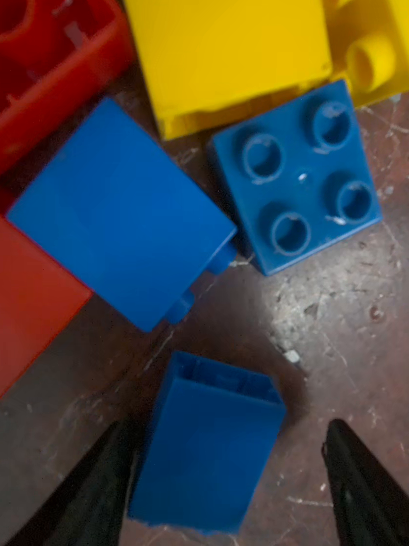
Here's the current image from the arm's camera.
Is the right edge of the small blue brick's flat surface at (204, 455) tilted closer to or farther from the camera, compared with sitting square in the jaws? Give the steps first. Normal (right, down, forward): x=0.10, y=0.24, z=-0.97
Line between the fingertips: x=1.00, y=0.00, z=-0.06
Result: farther from the camera
